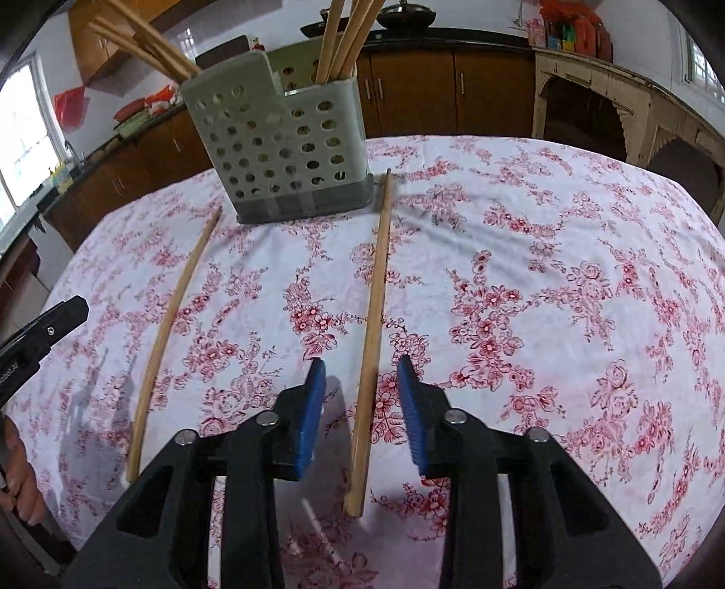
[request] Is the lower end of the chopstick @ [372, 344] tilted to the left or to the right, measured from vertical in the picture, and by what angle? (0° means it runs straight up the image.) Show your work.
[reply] Ends: lower [351, 516]; upper [389, 168]
Result: 6 degrees left
